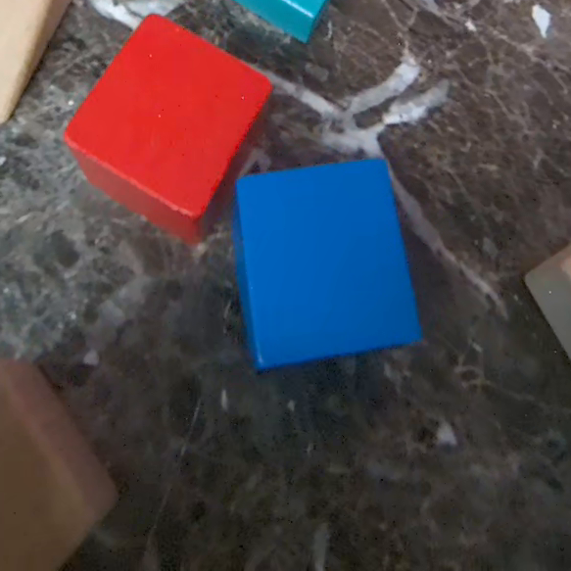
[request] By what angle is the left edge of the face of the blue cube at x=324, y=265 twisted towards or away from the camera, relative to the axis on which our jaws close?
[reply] 5° towards
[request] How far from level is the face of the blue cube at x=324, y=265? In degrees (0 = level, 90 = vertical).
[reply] 0°
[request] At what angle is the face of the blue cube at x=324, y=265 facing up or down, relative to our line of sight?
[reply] 7° up
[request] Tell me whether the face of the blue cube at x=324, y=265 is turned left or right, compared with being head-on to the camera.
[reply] Right
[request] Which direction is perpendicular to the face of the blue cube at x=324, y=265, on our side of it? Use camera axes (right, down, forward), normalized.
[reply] x=0.10, y=-0.10, z=-0.99
